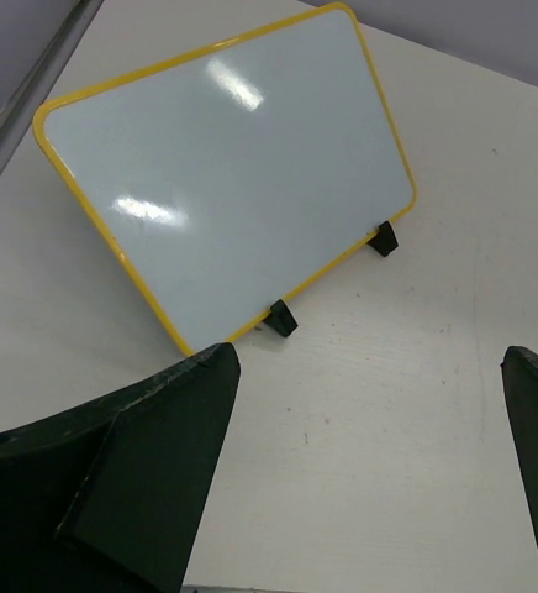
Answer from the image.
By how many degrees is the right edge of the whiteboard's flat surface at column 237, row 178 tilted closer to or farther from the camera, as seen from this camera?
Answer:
25 degrees farther
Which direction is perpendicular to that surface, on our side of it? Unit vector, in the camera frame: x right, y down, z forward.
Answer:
x=0.47, y=0.11, z=-0.88
